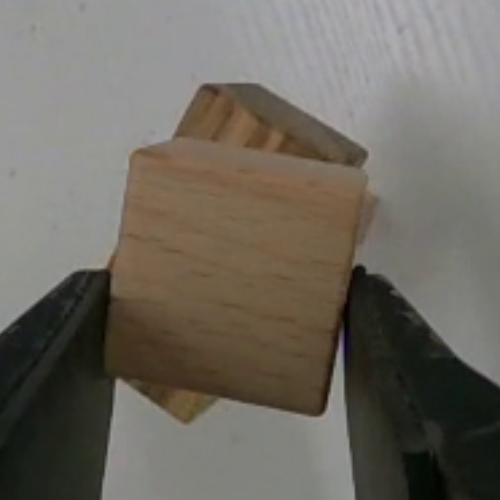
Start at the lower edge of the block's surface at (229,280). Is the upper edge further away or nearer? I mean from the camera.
nearer
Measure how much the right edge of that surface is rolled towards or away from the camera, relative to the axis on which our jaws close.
7° towards
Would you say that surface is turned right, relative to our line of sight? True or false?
false
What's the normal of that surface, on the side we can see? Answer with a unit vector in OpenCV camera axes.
(-0.14, 0.17, -0.98)
